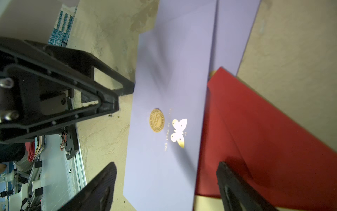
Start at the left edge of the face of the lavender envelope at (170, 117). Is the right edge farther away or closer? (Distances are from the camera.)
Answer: Closer
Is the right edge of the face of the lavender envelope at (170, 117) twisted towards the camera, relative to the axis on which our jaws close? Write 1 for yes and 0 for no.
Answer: 1
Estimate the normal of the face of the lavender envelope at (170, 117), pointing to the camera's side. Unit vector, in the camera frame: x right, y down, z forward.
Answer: [-0.60, -0.04, -0.80]
